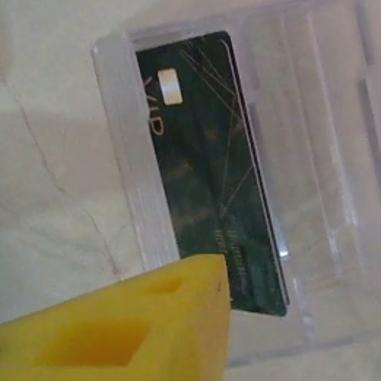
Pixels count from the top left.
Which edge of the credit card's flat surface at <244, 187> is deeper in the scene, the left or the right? left
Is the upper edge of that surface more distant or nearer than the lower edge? nearer
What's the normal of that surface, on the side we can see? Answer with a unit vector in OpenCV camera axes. x=-0.45, y=0.34, z=-0.83
